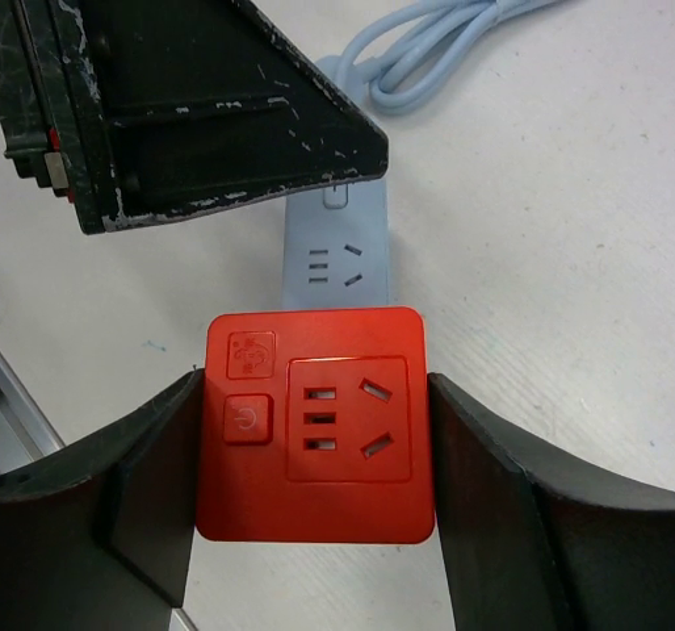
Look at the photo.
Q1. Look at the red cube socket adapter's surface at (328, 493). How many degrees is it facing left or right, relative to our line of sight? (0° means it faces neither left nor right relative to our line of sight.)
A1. 5 degrees left

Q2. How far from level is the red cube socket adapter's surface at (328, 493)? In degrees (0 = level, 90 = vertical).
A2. 6 degrees

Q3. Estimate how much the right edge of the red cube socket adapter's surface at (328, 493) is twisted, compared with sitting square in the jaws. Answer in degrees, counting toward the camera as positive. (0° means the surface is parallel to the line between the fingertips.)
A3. 6

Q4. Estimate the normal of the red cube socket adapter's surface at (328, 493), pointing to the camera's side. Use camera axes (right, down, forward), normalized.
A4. x=-0.07, y=-0.27, z=-0.96

